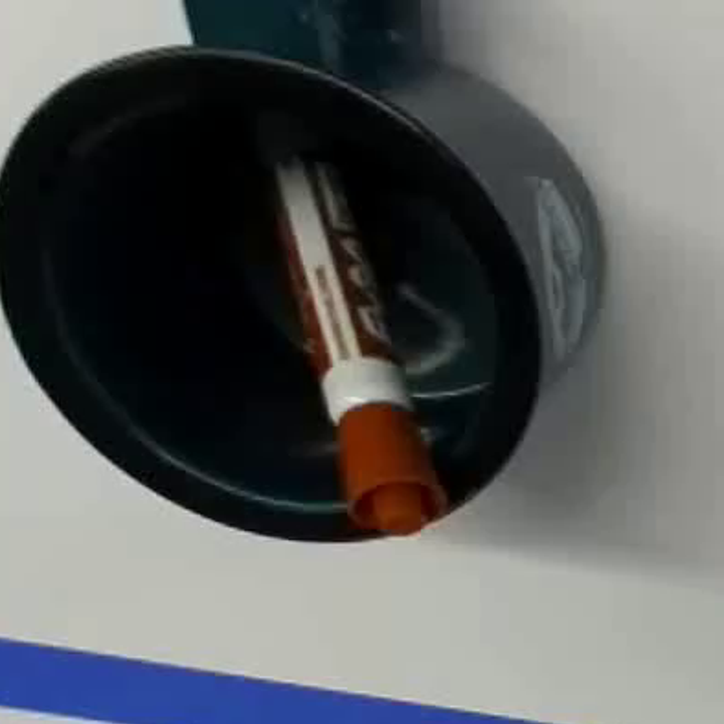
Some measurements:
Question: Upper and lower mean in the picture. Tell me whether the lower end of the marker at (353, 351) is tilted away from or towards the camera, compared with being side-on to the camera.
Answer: Towards.

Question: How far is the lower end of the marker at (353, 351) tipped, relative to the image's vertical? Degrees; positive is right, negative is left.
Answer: 16

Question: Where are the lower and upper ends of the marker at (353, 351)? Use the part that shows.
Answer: (406, 534) and (296, 153)

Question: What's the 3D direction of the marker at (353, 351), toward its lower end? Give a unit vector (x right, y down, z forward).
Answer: (0.16, 0.74, -0.65)

